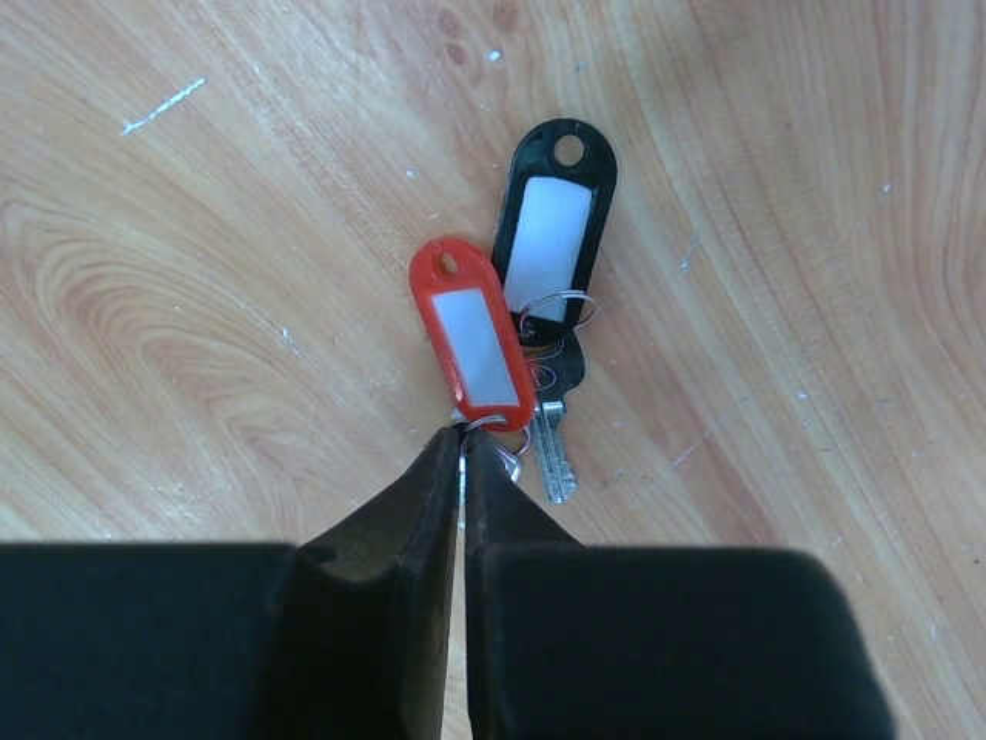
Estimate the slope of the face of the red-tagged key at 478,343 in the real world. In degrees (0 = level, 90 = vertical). 5°
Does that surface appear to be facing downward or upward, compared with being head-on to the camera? downward
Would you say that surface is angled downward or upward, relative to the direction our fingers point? upward
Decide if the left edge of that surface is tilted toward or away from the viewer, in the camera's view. away from the viewer
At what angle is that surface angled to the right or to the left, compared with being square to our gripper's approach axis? to the left by 8°
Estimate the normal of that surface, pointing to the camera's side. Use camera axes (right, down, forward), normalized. x=-0.12, y=0.41, z=-0.91
